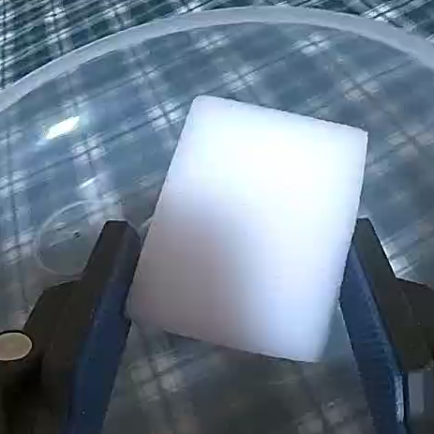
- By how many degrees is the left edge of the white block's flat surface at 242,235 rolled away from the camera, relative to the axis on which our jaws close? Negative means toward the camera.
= 3
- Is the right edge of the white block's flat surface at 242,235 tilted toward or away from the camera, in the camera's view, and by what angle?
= Toward by 2°.
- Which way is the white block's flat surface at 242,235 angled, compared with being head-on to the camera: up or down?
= Up.
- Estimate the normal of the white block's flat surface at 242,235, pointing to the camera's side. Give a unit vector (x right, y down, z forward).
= (-0.08, -0.28, -0.96)
